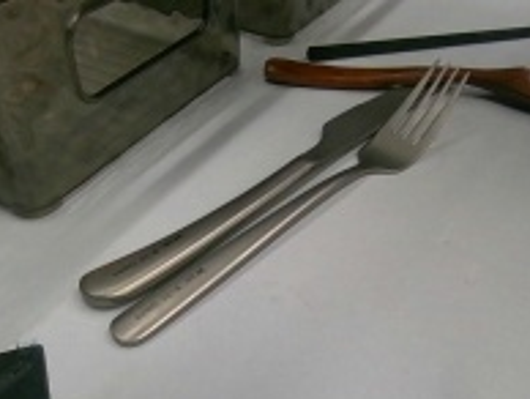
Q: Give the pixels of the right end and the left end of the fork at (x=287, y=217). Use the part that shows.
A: (x=474, y=89) and (x=113, y=337)
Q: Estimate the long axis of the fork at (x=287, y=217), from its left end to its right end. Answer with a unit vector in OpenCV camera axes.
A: x=0.68, y=-0.43, z=0.59
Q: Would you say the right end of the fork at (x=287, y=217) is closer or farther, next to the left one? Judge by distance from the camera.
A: farther
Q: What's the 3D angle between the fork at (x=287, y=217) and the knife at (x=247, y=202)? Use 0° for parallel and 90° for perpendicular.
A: 2 deg
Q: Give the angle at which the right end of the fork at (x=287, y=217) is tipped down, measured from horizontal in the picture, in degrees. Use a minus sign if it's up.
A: -34
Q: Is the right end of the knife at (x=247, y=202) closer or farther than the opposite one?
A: farther
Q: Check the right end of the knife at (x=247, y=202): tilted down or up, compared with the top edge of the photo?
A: up
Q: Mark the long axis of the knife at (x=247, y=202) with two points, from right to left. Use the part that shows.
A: (x=408, y=92) and (x=92, y=309)
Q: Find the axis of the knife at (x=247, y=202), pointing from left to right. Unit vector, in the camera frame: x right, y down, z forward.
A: x=0.65, y=-0.45, z=0.61
